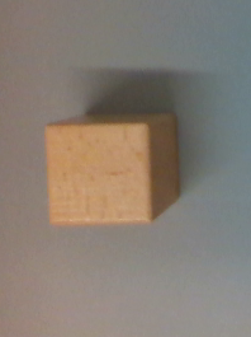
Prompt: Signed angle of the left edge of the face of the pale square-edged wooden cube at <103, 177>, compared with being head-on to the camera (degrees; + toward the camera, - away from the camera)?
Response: -20

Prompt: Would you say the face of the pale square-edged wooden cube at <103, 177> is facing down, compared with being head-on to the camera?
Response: yep

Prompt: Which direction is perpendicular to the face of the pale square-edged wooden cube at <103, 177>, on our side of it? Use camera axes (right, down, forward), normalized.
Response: x=-0.32, y=0.14, z=-0.94

